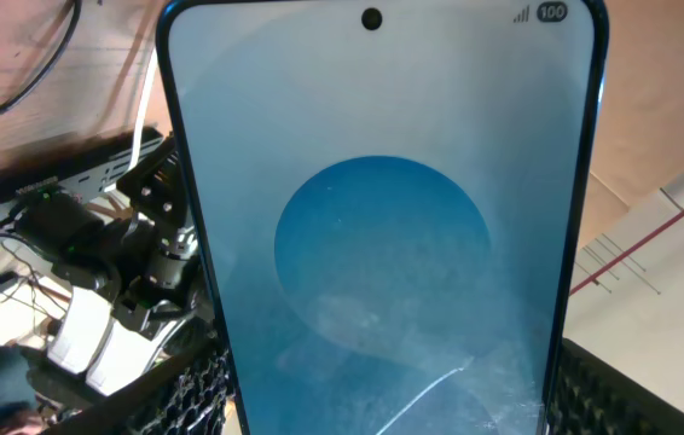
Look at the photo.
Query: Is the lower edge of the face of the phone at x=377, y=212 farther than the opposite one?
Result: yep
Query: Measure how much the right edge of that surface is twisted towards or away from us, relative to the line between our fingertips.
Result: 1° towards
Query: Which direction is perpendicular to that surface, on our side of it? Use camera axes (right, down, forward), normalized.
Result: [-0.14, 0.34, -0.93]
